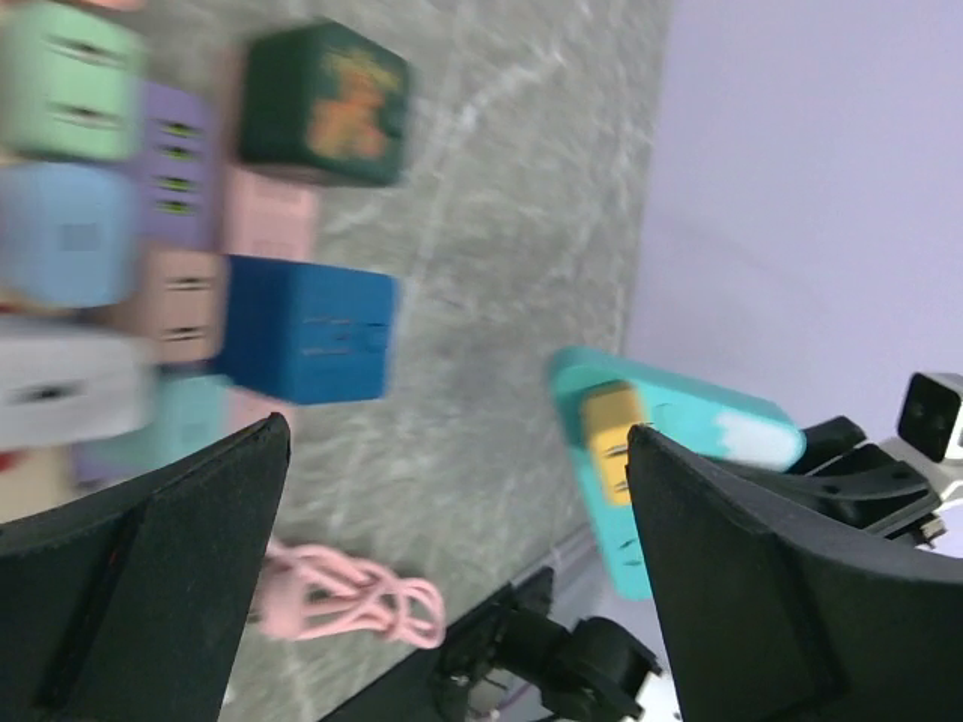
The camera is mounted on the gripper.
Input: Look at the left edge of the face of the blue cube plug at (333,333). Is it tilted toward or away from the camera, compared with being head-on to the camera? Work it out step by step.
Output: Normal (right, down, forward): (0.81, 0.15, -0.57)
Result: toward
